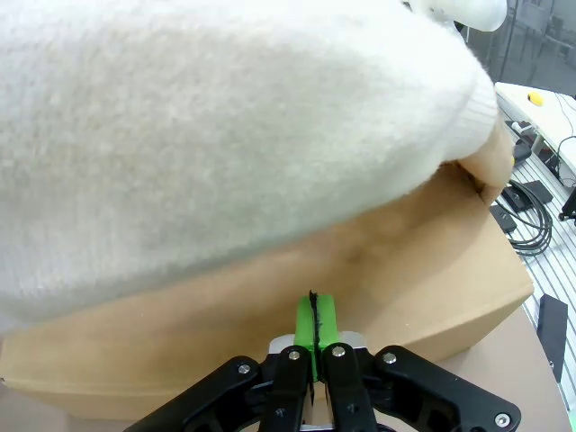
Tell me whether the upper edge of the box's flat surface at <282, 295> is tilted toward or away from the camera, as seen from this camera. Away from the camera
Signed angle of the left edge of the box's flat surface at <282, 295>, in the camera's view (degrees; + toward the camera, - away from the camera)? -1
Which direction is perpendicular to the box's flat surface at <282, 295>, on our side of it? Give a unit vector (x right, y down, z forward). [0.01, -0.66, -0.75]
